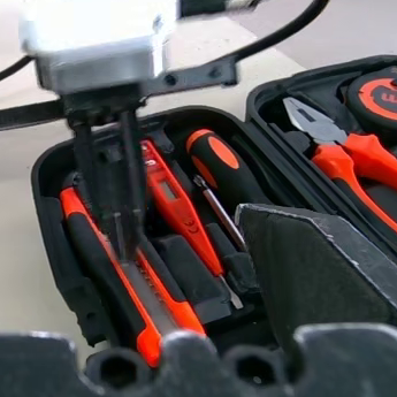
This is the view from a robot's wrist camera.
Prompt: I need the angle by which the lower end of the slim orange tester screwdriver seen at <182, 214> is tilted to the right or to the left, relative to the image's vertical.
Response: right by 31 deg

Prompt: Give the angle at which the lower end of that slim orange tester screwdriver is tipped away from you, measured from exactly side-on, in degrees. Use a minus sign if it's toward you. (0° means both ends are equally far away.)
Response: -34

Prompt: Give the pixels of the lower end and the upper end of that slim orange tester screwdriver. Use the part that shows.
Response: <227, 288> and <139, 143>

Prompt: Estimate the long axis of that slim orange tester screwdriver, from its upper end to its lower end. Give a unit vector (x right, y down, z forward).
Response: x=0.45, y=0.71, z=-0.55

